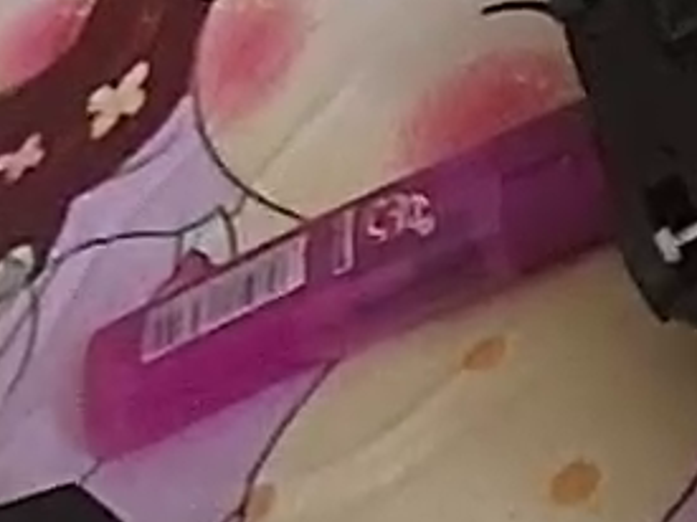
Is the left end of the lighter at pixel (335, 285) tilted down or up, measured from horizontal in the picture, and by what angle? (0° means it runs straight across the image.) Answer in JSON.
{"direction": "down", "degrees": 25}
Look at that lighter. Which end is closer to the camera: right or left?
right
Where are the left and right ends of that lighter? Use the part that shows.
(74, 417) and (606, 166)
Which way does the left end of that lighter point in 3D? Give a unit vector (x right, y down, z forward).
[-0.85, 0.36, 0.38]
